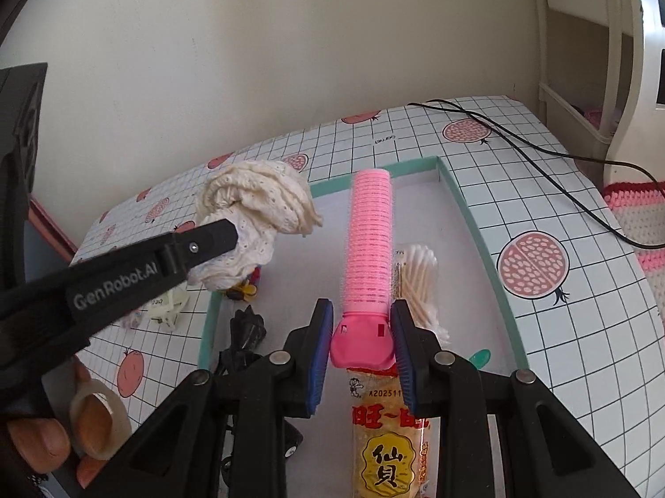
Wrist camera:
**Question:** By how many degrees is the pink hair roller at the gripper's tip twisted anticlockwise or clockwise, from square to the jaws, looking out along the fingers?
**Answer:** 4° clockwise

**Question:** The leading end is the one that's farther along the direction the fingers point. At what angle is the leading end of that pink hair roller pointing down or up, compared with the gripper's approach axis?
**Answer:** 52° up

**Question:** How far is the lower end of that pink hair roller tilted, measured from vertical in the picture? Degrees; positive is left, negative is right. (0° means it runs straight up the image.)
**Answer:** 3

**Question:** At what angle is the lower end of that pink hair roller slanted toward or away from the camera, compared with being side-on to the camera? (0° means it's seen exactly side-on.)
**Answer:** 19° toward

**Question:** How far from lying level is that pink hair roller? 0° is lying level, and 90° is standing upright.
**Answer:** 16°

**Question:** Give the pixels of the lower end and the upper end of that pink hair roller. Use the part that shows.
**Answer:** [363, 369] and [373, 169]

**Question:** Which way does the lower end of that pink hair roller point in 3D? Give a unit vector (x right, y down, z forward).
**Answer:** [-0.10, 0.93, -0.34]

